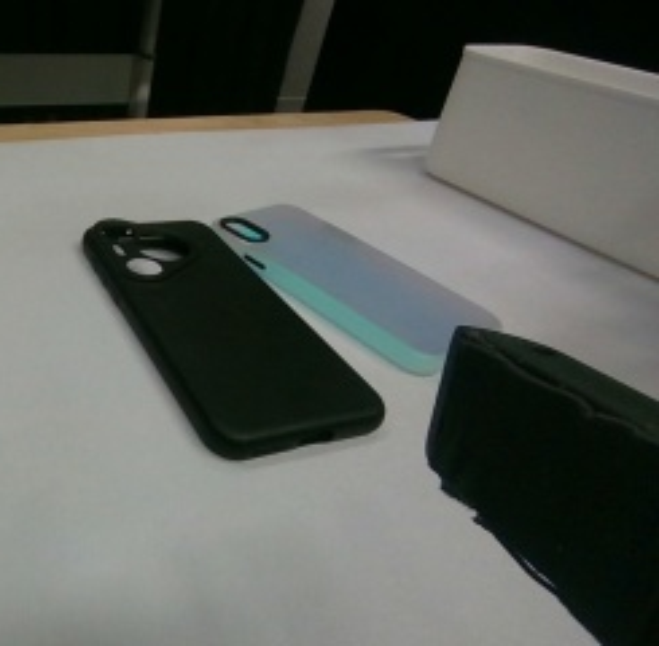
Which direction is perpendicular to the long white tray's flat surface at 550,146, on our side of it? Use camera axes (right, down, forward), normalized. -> x=-0.70, y=0.23, z=-0.68
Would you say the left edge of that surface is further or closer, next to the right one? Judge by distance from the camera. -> Further
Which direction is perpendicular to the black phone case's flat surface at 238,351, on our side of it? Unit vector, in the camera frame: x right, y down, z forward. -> x=0.32, y=-0.80, z=-0.51
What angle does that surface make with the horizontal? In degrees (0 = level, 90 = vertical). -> 1°
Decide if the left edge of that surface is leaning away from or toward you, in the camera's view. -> Toward
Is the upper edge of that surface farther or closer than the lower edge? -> Farther
